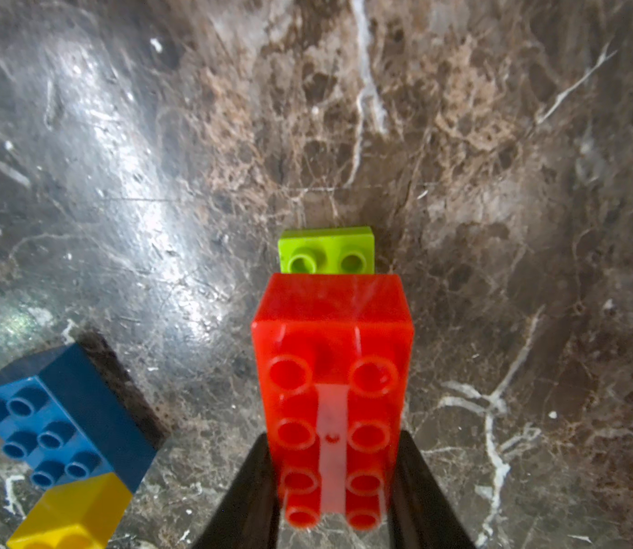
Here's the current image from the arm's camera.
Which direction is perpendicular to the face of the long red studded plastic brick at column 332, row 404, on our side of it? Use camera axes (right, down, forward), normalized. (-0.07, 0.43, -0.90)
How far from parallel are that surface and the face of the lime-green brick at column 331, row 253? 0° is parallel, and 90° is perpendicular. 2 degrees
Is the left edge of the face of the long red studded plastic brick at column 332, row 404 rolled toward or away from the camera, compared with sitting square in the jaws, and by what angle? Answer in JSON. {"direction": "away", "degrees": 1}
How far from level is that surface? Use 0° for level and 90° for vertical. 3 degrees
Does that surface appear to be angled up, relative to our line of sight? no
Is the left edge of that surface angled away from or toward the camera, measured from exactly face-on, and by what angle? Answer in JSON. {"direction": "away", "degrees": 2}
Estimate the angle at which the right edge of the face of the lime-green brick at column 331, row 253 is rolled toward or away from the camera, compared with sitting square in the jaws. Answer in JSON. {"direction": "none", "degrees": 0}
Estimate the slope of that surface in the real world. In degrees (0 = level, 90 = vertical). 1 degree
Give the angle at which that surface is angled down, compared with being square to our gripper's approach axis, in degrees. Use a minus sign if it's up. -2
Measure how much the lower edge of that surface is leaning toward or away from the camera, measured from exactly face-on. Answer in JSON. {"direction": "away", "degrees": 21}
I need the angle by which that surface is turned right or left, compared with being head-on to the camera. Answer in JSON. {"direction": "left", "degrees": 1}
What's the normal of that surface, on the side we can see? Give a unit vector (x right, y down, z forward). (-0.06, 0.41, -0.91)
